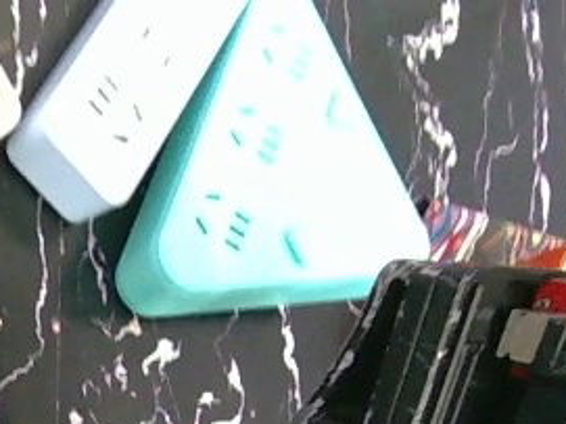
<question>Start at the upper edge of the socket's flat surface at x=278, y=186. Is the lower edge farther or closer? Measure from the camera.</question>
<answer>closer</answer>
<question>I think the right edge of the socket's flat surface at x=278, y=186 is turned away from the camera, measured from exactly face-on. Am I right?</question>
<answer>yep</answer>
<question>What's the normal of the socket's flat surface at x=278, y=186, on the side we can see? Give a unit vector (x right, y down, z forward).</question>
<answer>x=0.64, y=-0.37, z=-0.67</answer>
